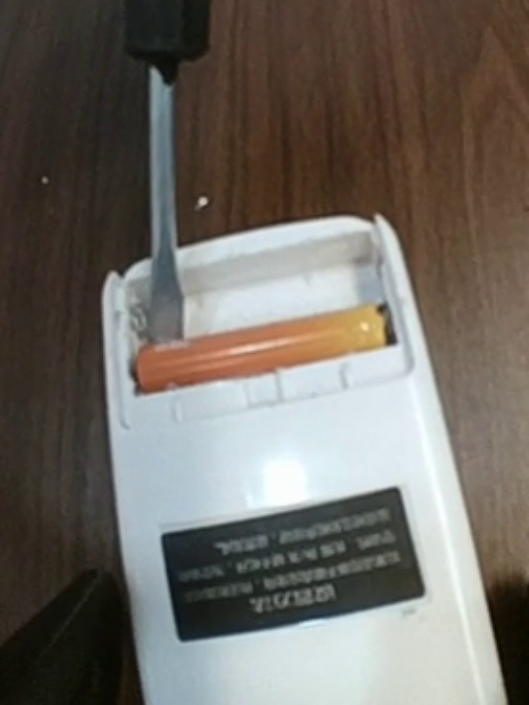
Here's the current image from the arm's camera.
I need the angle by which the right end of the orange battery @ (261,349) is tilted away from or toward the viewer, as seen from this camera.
Toward by 8°
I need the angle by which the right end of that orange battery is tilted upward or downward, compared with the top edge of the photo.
Up by 10°
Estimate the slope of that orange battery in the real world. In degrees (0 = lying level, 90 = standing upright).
0°
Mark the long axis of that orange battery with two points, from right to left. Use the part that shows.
(386,326) and (136,371)
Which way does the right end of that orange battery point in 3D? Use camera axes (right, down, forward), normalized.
[0.98, -0.18, -0.12]
